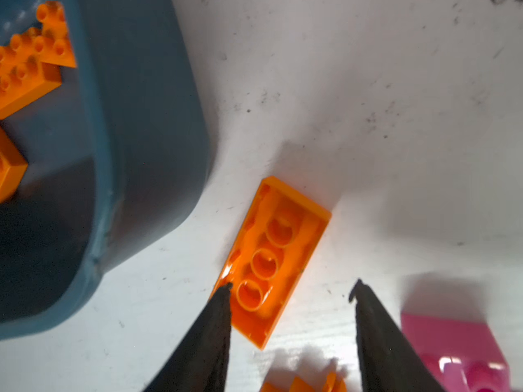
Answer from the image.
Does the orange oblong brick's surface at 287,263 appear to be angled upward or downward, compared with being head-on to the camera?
Down
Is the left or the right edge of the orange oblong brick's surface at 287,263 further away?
Left
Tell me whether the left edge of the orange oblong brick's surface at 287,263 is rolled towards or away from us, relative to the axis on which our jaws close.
Away
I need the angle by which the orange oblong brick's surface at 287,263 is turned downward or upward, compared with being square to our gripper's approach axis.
Up by 21°
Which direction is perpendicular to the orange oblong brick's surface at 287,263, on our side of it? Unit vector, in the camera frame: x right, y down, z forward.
(-0.40, 0.27, -0.88)
